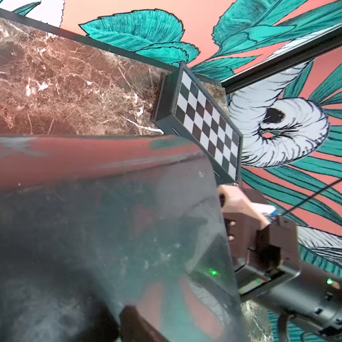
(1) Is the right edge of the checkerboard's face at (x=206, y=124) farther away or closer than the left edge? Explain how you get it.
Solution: Normal (right, down, forward): [0.86, -0.19, -0.47]
Result: Farther away
